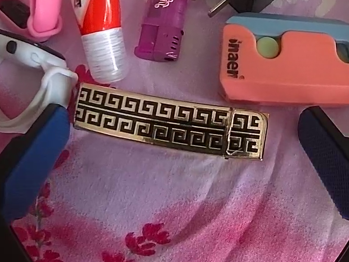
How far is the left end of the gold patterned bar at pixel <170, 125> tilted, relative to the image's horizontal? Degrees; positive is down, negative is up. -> -11
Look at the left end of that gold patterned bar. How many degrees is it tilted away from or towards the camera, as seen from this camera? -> away from the camera by 9°
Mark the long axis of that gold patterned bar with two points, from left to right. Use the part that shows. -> <75, 102> and <265, 139>
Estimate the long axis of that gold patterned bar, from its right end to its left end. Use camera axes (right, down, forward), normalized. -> [-0.98, -0.19, 0.11]
